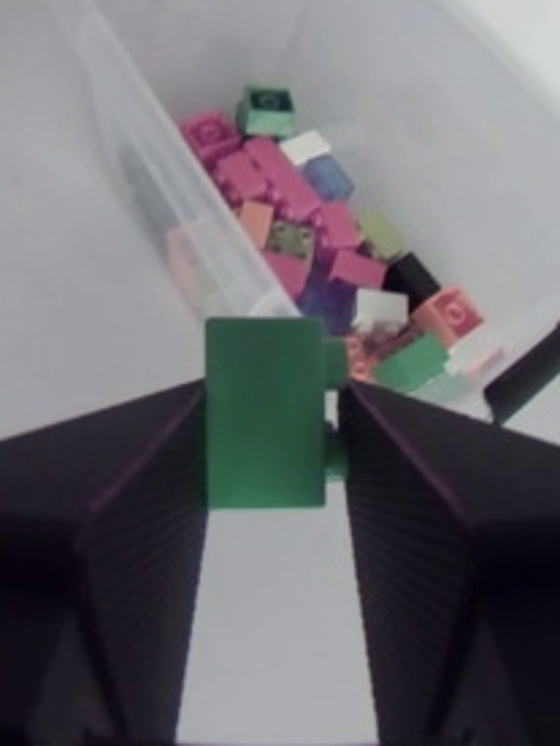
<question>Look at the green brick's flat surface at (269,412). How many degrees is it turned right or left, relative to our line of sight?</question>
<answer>1° left.</answer>
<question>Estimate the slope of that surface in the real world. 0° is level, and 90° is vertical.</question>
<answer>20°.</answer>
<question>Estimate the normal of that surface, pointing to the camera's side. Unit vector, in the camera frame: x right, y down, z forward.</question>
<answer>x=0.01, y=-0.02, z=-1.00</answer>
